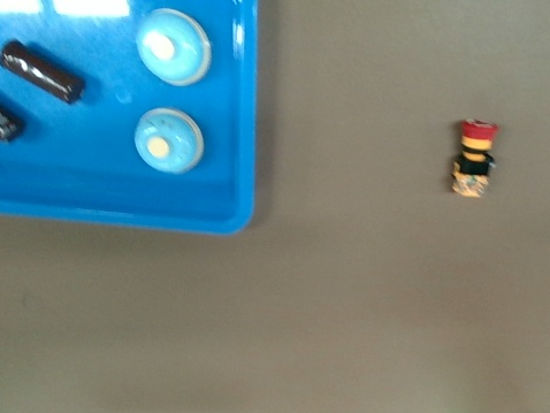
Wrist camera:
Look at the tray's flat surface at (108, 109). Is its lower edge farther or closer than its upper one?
farther
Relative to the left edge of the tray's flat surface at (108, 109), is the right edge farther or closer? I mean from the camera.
closer
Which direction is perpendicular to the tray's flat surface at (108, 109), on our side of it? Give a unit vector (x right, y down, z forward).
(-0.15, 0.29, -0.94)
